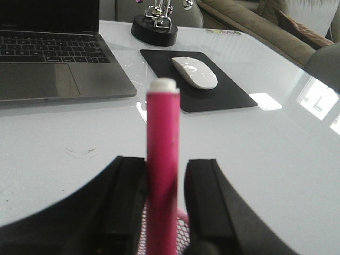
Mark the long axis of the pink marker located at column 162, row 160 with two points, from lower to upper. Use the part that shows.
column 161, row 254 and column 164, row 78

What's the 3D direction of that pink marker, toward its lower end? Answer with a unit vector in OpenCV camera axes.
x=-0.02, y=0.97, z=0.24

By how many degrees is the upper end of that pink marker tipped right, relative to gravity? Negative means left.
-20

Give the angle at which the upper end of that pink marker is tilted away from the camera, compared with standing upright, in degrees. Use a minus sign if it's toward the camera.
23

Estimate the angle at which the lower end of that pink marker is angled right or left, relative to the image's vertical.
1° left

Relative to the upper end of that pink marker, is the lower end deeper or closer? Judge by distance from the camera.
deeper

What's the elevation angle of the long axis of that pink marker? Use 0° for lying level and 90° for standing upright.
61°

